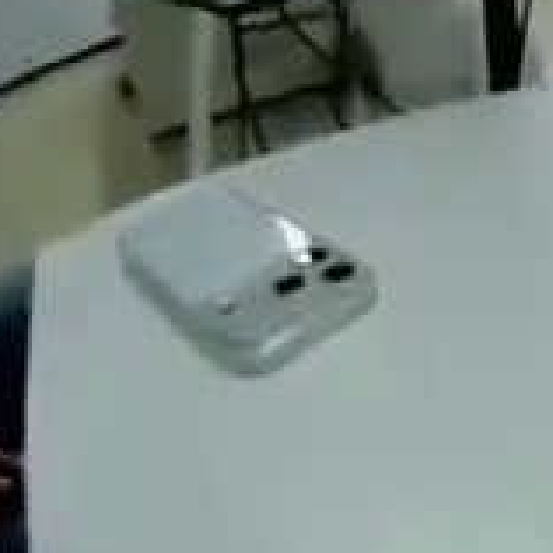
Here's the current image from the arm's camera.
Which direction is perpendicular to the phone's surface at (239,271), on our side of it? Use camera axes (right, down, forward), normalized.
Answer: (-0.27, -0.79, -0.55)
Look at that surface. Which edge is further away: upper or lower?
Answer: the upper edge
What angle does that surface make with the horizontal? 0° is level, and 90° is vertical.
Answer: 2 deg
